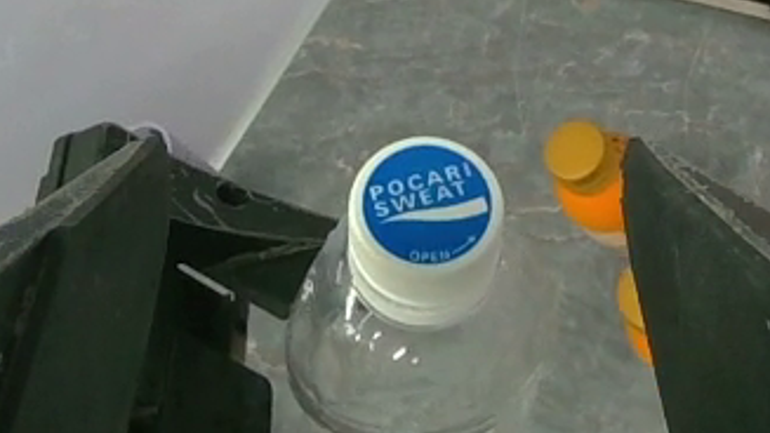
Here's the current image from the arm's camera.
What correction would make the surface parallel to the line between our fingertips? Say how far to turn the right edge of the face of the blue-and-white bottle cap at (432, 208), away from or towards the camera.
Turn it away from the camera by 1°

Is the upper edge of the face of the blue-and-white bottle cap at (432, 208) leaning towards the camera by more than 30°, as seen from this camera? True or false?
False

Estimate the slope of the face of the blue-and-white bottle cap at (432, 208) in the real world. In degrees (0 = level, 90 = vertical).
30°

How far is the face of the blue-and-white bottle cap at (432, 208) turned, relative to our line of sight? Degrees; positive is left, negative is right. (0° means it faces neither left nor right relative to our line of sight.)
0

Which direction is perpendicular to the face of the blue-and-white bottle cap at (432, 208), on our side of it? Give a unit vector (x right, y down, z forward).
[-0.05, -0.32, -0.95]

